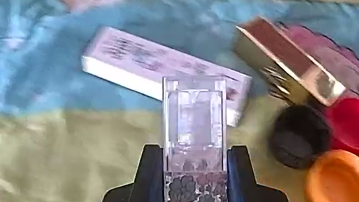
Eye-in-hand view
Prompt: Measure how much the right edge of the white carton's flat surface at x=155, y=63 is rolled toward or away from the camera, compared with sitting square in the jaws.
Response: 8 degrees away from the camera.

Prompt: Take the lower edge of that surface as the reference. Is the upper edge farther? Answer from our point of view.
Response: Yes.

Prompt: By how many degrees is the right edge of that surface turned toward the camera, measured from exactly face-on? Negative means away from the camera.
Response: -5

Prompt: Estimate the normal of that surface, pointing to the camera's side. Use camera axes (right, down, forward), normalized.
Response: (0.12, -0.52, -0.84)

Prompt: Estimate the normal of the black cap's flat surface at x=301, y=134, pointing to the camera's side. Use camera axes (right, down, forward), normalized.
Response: (0.04, -0.47, -0.88)

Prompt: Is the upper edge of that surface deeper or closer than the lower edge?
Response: Deeper.

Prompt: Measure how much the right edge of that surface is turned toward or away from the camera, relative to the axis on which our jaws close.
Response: 4 degrees away from the camera.

